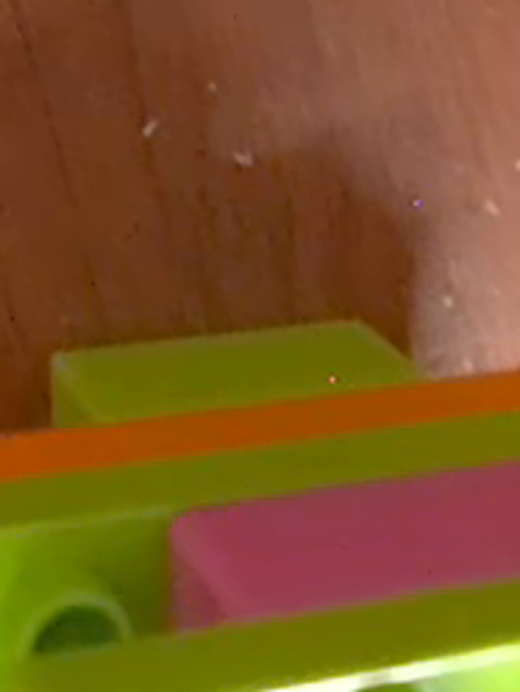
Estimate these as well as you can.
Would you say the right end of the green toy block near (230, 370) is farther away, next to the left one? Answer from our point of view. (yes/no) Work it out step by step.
Ends: right (410, 346); left (49, 393)
Axis, left to right (right, down, forward): x=0.95, y=-0.11, z=0.30
Result: Yes.
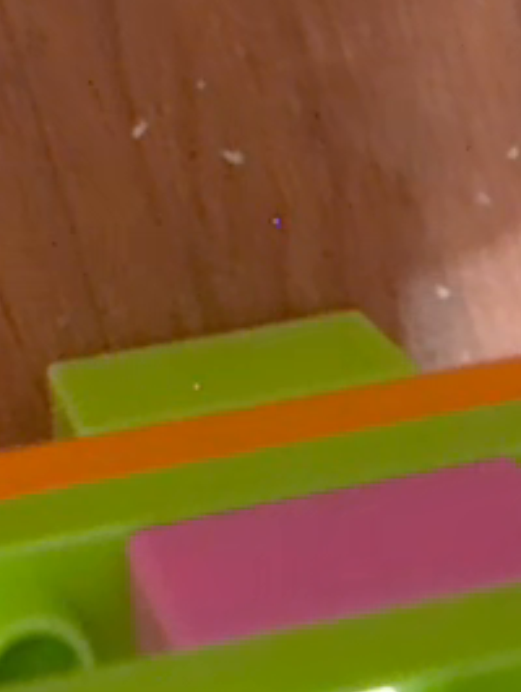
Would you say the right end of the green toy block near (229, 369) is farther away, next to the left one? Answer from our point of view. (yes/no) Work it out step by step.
Ends: right (408, 337); left (51, 402)
Axis, left to right (right, down, forward): x=0.96, y=-0.16, z=0.23
Result: Yes.
